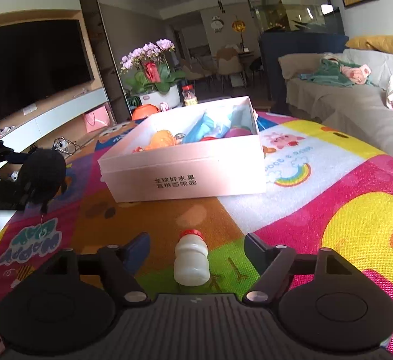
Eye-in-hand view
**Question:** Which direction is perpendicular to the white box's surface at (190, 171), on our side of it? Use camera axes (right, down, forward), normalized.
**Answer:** x=-0.21, y=0.52, z=-0.83

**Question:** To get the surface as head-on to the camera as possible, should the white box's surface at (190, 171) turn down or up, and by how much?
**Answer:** Turn it up by 30°.

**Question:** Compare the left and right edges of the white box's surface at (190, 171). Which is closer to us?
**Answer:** Right.

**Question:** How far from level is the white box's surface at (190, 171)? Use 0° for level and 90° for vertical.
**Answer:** 86°.

